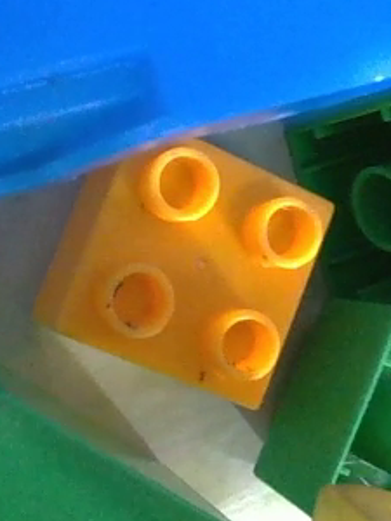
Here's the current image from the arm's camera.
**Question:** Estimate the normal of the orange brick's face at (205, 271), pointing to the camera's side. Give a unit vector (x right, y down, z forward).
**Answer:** x=0.40, y=0.05, z=-0.92

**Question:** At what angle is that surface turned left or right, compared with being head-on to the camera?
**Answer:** 24° right

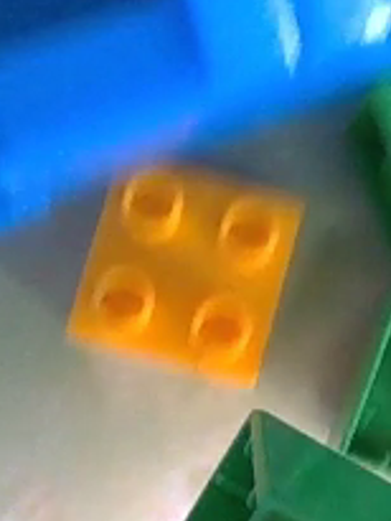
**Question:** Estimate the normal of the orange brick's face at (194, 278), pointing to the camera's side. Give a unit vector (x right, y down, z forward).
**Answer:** x=0.01, y=-0.07, z=-1.00

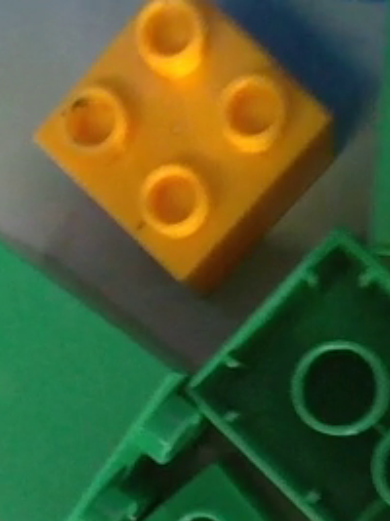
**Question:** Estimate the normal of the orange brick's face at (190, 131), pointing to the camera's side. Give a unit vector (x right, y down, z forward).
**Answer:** x=-0.17, y=-0.14, z=-0.97

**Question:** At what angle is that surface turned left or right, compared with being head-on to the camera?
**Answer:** 11° left

